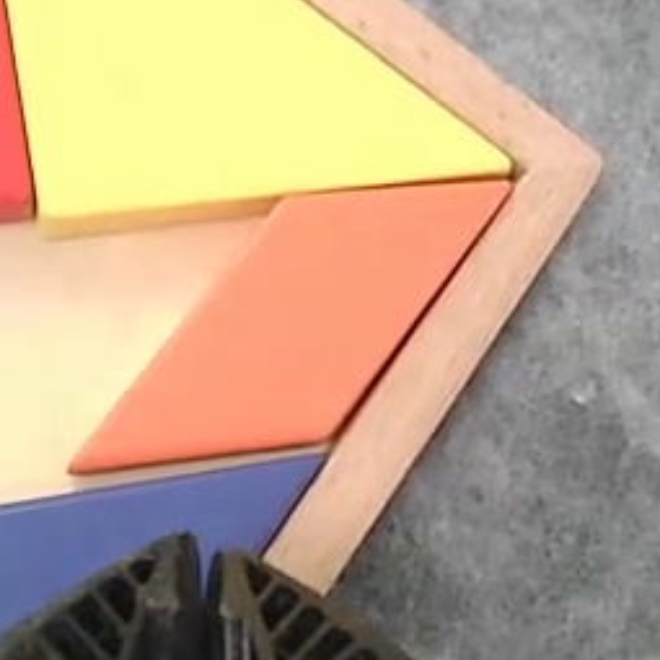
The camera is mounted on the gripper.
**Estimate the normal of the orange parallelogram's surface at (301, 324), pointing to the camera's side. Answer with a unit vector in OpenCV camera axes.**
(0.23, -0.22, -0.95)

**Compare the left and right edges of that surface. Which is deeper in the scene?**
Right

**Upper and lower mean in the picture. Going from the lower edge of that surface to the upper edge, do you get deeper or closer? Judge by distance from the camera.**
Deeper

